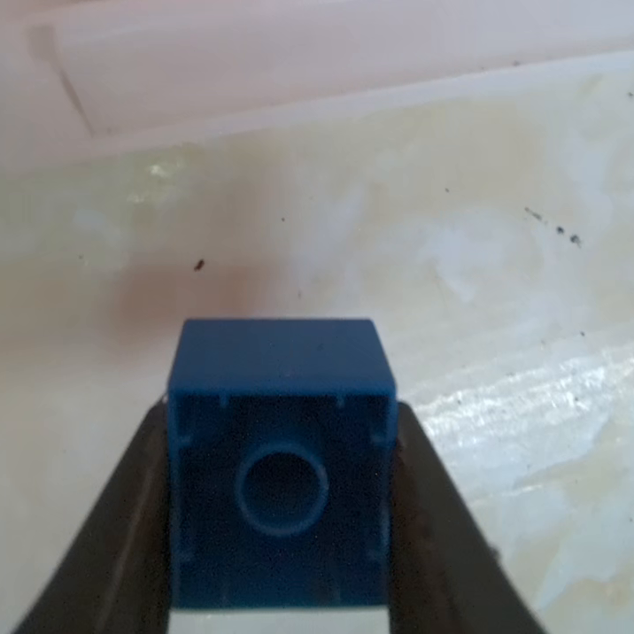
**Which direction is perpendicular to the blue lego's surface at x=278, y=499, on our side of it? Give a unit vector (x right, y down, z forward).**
(0.06, 0.30, -0.95)

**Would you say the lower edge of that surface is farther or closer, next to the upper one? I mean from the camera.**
farther

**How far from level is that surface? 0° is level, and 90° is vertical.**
7°

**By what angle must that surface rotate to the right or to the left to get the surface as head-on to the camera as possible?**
0°

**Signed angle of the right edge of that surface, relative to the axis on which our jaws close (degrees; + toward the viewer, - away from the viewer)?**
0

